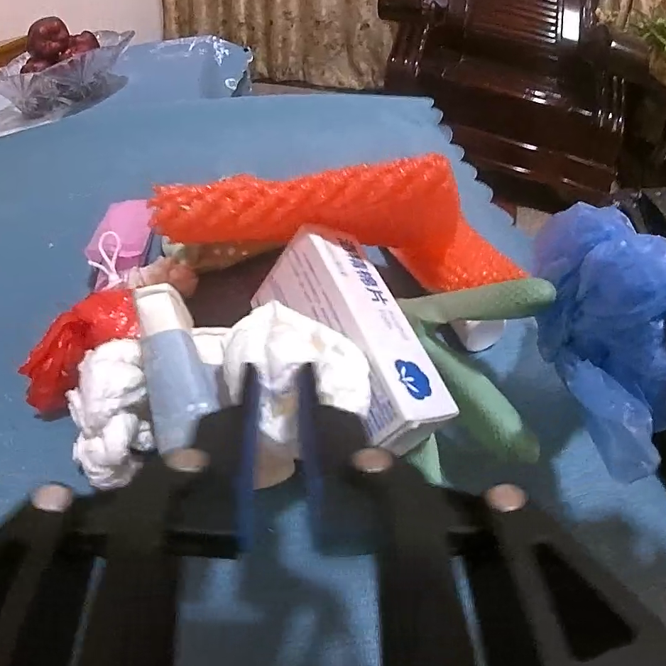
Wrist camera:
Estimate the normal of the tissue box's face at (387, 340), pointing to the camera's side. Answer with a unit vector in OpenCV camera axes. x=0.39, y=-0.63, z=-0.67
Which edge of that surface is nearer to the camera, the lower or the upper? lower
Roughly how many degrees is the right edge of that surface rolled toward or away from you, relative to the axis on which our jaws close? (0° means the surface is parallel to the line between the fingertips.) away by 17 degrees
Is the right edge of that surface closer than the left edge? nope
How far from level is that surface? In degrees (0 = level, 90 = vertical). 21 degrees
